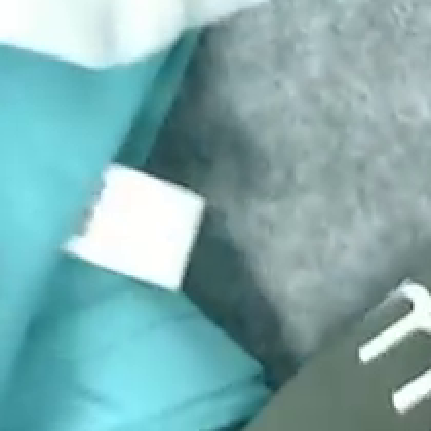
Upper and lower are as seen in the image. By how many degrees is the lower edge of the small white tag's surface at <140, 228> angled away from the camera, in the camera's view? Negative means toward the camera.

-7

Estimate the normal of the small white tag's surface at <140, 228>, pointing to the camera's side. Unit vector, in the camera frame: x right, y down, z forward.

x=0.18, y=-0.14, z=-0.97

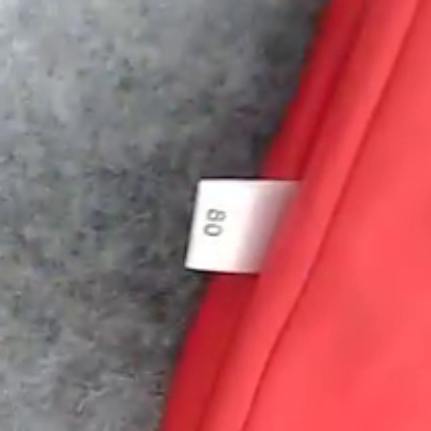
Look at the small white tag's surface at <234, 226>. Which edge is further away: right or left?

Right.

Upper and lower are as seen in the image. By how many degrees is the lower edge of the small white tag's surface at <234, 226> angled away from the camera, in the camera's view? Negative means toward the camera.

8

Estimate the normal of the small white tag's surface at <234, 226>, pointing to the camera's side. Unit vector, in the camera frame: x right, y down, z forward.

x=0.33, y=0.11, z=-0.94

